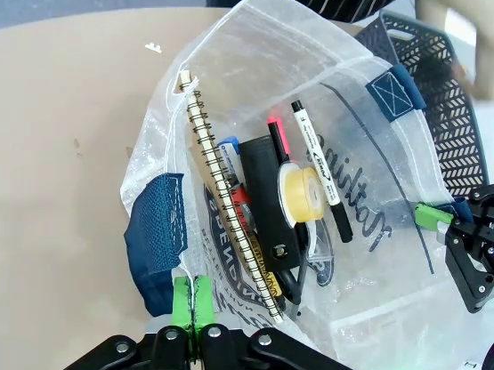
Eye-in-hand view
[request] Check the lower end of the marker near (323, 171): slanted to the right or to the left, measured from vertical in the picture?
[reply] right
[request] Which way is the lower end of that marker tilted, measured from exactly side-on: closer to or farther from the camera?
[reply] farther
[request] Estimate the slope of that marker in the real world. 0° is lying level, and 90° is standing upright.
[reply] 9°
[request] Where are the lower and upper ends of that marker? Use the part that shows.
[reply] (348, 242) and (294, 101)
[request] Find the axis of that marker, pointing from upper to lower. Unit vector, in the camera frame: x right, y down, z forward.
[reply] x=0.41, y=0.88, z=0.24
